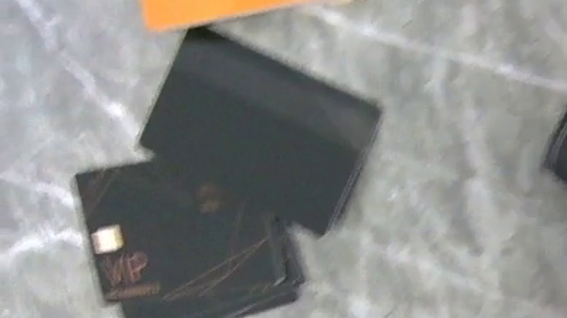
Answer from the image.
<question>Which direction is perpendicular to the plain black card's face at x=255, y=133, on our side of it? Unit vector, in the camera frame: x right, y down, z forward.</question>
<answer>x=-0.55, y=-0.23, z=-0.80</answer>
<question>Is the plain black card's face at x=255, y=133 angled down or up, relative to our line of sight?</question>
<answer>Up</answer>
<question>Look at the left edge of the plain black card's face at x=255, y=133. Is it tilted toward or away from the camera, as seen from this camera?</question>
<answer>Away from the camera</answer>
